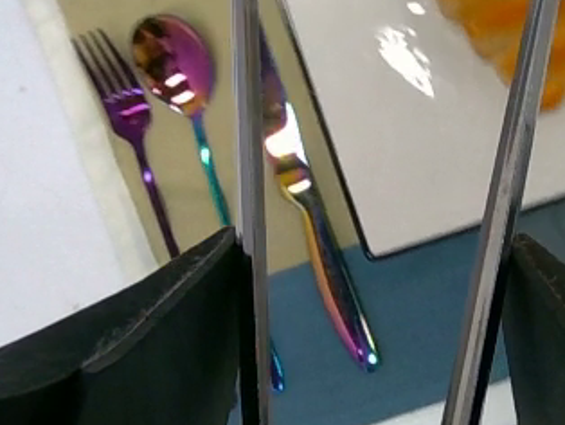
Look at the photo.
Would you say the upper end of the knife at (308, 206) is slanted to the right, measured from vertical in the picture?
No.
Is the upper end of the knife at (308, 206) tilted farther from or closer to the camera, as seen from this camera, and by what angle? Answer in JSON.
{"direction": "closer", "degrees": 2}
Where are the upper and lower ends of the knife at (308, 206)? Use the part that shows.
(250, 40) and (366, 372)
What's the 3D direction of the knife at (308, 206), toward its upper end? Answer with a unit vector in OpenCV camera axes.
(-0.33, -0.94, -0.02)
